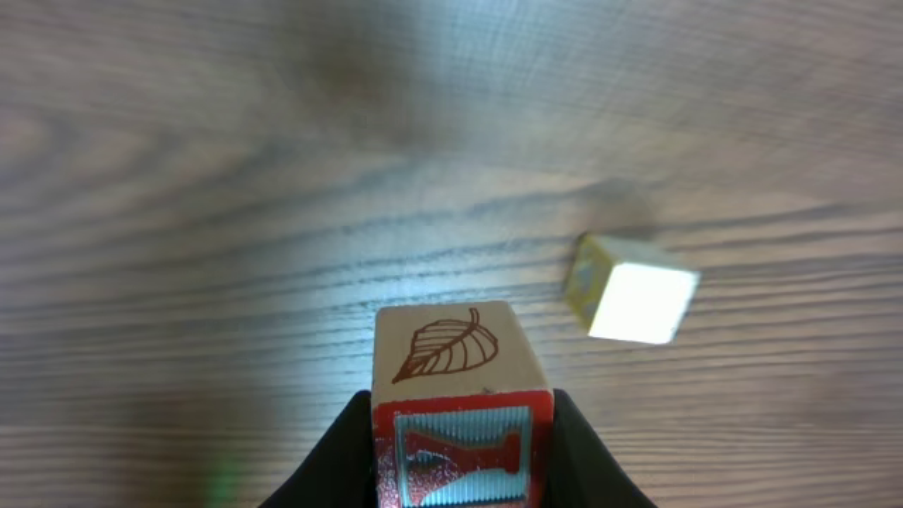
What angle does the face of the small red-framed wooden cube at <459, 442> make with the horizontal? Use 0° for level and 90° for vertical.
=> 8°
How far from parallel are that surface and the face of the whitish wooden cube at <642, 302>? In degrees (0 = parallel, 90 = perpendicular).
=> 6°
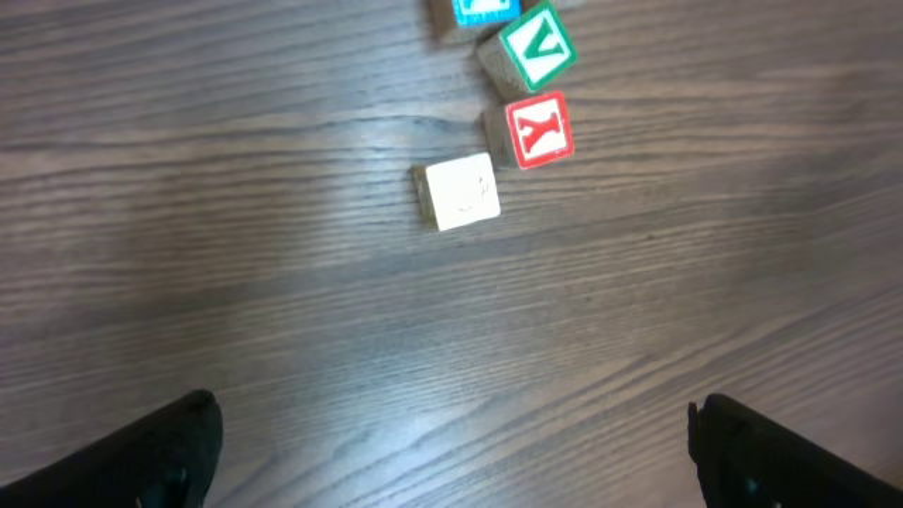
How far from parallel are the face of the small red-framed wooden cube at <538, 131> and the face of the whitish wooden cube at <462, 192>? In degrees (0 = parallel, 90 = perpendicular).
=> 2°
